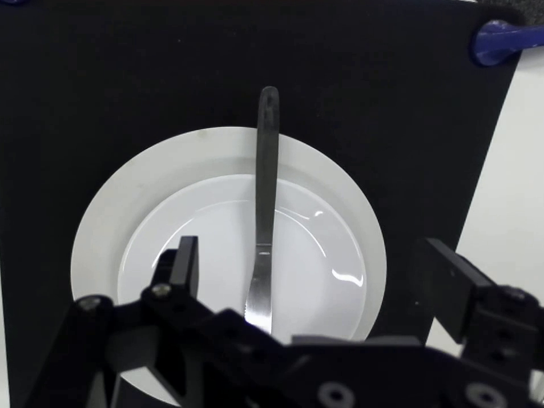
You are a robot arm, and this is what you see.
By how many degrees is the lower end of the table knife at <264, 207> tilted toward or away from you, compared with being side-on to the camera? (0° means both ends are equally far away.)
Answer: 28° away from me
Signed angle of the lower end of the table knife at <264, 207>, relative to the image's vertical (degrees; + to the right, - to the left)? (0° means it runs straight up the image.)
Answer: -3
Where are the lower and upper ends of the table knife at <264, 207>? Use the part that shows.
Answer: <258, 329> and <271, 86>
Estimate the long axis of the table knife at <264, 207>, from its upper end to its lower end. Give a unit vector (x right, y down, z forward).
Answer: [-0.06, 0.91, 0.42]
